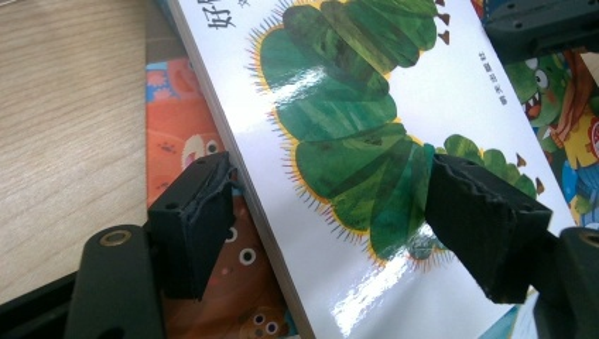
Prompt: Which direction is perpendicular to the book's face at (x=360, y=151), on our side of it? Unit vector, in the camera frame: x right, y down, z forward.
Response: [0.33, -0.19, -0.92]

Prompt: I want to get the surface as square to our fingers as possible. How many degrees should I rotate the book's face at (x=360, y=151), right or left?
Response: Turn it 22° left

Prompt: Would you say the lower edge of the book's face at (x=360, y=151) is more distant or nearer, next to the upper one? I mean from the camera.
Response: Nearer

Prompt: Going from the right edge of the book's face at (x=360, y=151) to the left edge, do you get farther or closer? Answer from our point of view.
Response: Closer

